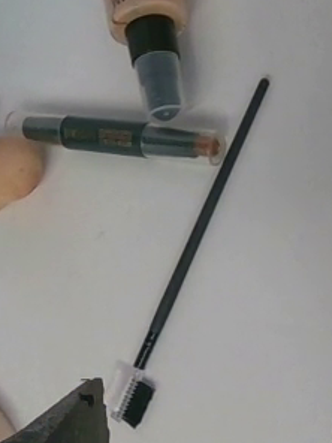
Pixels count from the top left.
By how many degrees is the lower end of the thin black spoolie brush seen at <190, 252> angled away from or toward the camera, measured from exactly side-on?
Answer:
7 deg away from the camera
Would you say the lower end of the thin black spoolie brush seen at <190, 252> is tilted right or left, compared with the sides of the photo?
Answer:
left
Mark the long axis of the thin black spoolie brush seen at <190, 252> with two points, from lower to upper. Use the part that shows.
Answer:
<115, 420> and <267, 78>
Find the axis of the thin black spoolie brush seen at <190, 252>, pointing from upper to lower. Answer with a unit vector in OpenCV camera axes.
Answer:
(-0.40, 0.91, 0.09)
